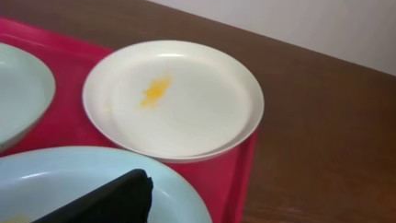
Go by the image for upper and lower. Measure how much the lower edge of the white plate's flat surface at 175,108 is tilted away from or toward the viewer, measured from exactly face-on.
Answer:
43 degrees toward the viewer.
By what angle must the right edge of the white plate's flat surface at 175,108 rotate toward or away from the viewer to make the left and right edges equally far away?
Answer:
Turn it 8 degrees toward the viewer.
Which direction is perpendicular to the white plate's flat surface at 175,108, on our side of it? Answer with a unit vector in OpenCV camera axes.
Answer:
(0.14, -0.67, -0.73)
